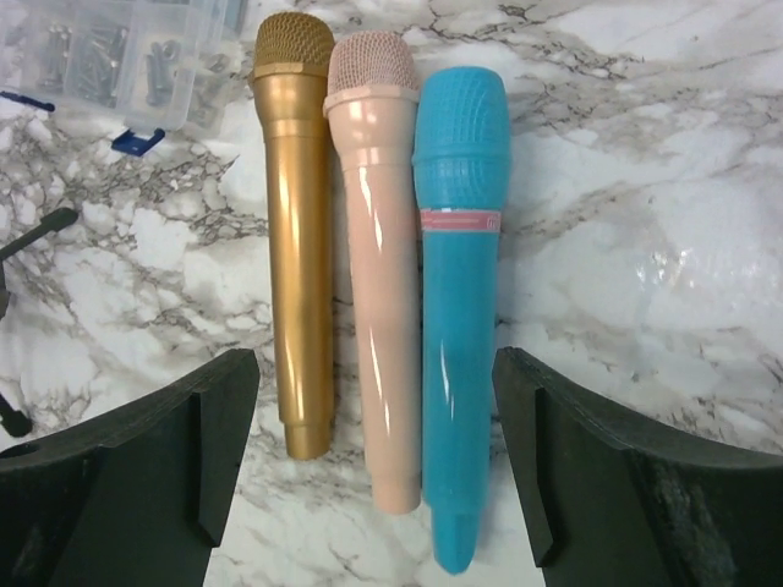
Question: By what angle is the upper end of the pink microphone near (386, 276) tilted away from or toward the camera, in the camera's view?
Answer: 4° toward the camera

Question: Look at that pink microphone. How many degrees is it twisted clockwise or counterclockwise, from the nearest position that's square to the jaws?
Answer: 4° counterclockwise

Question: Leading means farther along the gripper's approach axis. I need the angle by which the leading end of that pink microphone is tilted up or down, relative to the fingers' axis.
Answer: 46° up

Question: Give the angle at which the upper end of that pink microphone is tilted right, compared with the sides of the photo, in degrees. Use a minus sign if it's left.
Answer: -4

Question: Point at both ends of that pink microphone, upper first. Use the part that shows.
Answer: (371, 31) and (401, 513)

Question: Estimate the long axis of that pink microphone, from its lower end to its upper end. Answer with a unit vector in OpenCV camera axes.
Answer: [-0.06, -0.99, -0.09]

